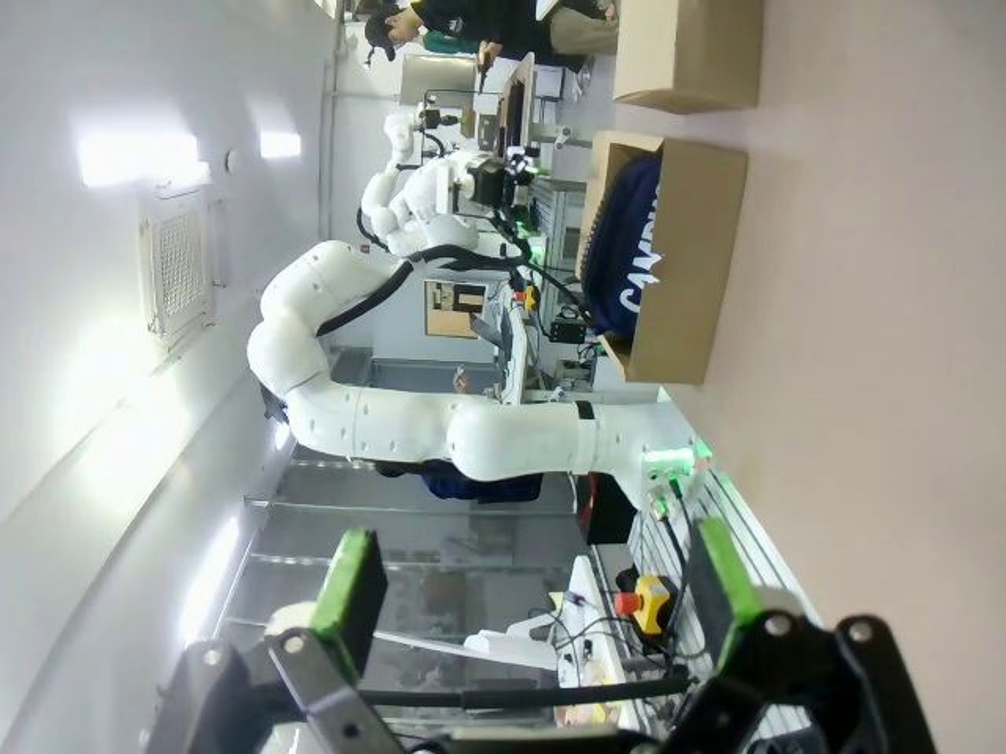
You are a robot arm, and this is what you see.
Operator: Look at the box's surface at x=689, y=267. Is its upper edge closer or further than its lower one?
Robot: closer
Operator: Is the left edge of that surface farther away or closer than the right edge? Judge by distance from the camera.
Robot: closer
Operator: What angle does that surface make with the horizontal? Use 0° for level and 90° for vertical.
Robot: 89°
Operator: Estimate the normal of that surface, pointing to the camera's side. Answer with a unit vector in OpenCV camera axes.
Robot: (0.08, 0.44, -0.89)
